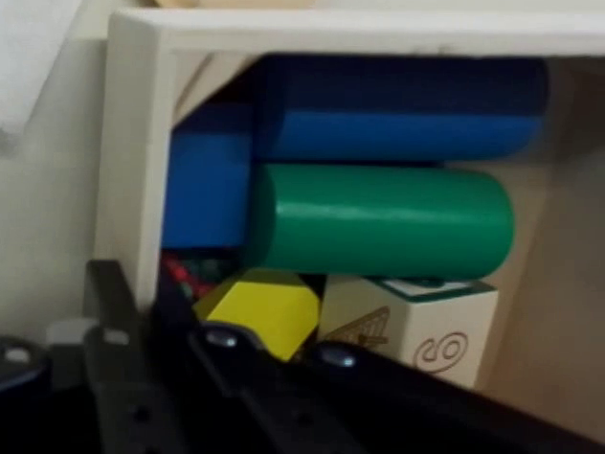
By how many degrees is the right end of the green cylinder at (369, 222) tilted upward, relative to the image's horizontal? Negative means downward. -2
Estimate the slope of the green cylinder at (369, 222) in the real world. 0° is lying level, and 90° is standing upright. 5 degrees
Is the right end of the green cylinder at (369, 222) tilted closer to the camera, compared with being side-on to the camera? no
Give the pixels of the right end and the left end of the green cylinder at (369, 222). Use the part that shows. (513, 227) and (246, 217)
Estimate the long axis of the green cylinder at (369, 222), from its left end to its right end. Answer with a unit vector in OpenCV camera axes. x=0.92, y=0.04, z=0.39
